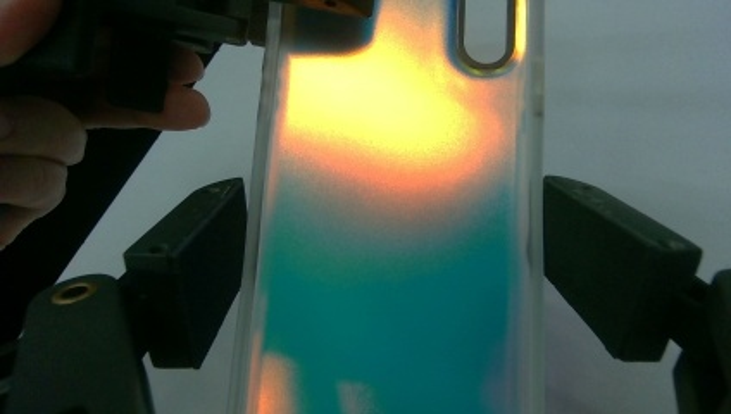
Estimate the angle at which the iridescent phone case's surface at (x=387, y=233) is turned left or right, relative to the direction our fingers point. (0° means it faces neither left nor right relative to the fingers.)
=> left by 2°
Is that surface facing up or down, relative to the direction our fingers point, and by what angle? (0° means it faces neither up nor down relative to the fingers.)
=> up by 25°
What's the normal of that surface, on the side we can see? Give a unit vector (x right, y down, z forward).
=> [-0.02, -0.12, -0.99]
